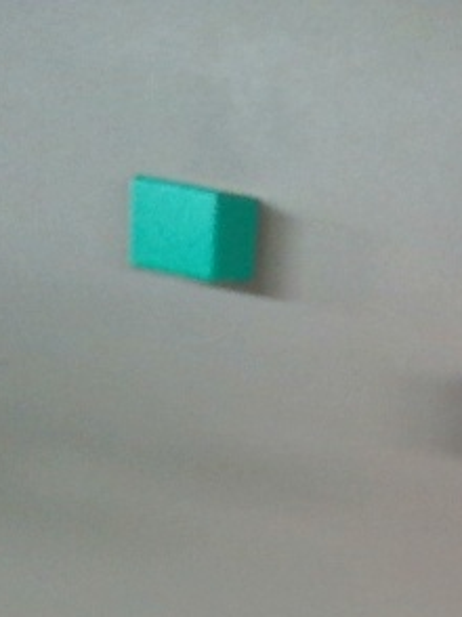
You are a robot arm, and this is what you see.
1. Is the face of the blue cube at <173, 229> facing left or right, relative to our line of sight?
Left.
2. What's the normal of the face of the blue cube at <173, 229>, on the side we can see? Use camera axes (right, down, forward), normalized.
[-0.45, 0.09, -0.89]
